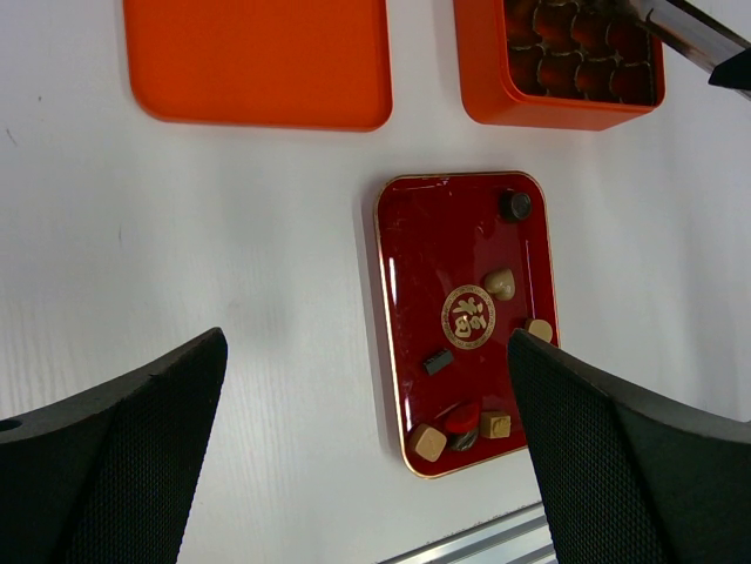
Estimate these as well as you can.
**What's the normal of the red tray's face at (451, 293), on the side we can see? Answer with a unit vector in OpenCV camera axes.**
[0.39, -0.01, -0.92]

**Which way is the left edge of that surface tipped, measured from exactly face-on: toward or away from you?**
Toward

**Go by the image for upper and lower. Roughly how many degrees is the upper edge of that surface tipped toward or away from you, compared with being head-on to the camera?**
0°

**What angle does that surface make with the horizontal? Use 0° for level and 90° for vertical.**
0°

